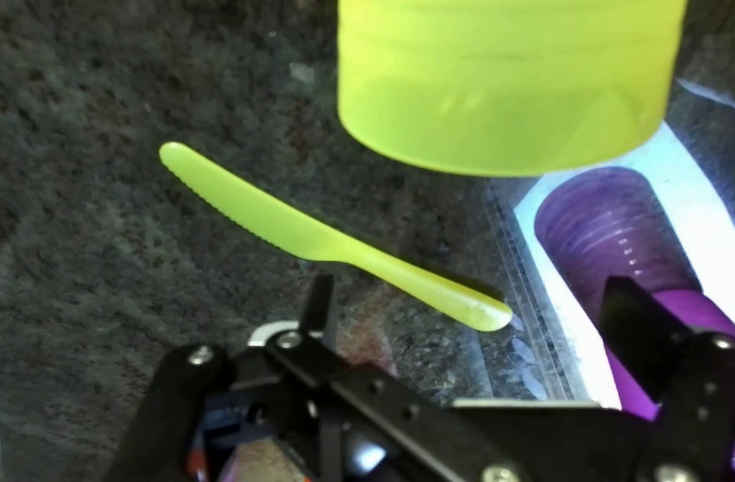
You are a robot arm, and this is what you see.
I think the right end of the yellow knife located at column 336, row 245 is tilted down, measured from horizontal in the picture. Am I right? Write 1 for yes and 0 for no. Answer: 1
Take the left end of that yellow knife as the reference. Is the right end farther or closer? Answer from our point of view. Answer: farther
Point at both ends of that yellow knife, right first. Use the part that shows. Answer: column 508, row 324 and column 153, row 162
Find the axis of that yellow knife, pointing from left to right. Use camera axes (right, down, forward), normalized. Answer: x=0.83, y=0.40, z=0.39
